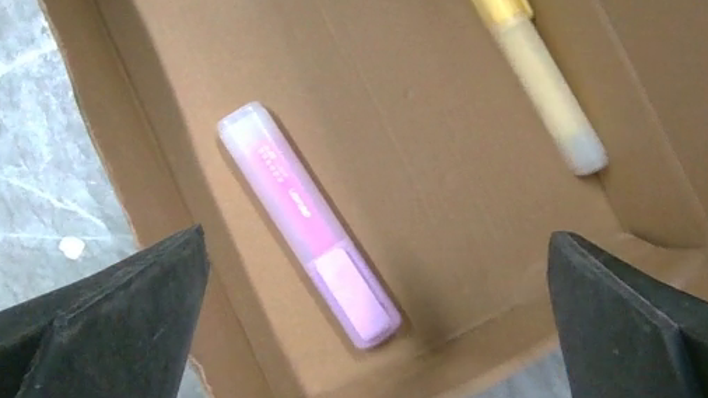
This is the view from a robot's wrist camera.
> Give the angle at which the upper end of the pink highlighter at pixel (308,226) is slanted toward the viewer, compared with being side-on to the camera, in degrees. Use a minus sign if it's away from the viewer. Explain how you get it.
Ends: upper (233,112); lower (383,340)
Axis, lower to upper (right, down, forward): [-0.55, -0.83, 0.06]
Result: -4
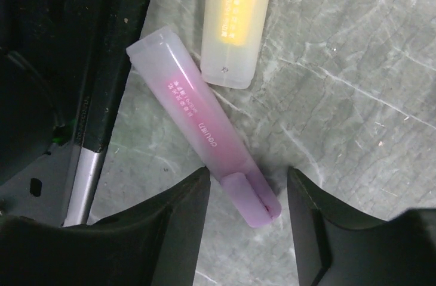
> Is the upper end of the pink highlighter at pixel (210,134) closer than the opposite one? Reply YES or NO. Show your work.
Ends: upper (144,36); lower (270,222)
Axis, lower to upper (right, down, forward): [-0.52, -0.78, -0.35]
Result: YES
